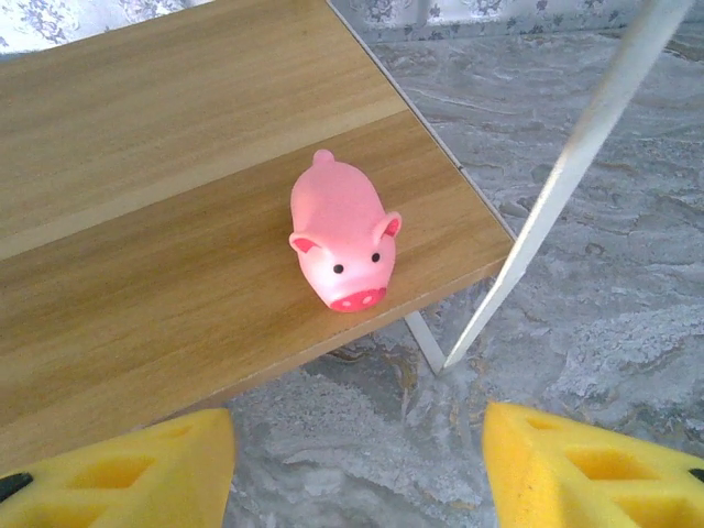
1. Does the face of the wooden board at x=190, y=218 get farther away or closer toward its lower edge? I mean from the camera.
Closer
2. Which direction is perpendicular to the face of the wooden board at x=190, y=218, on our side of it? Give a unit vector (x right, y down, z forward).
[-0.03, -0.48, -0.88]
